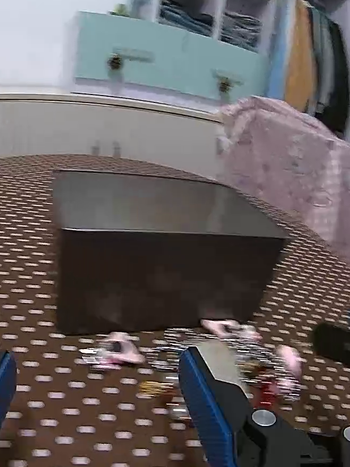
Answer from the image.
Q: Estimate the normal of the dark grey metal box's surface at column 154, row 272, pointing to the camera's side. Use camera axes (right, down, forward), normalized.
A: [0.36, 0.47, -0.80]
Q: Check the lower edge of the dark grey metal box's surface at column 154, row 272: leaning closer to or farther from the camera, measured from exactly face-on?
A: farther
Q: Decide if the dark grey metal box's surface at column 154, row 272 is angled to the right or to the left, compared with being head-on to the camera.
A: right
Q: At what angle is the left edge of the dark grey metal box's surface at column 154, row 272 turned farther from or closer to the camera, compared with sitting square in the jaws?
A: 10 degrees closer
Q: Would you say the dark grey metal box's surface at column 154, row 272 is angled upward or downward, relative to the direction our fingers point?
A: down
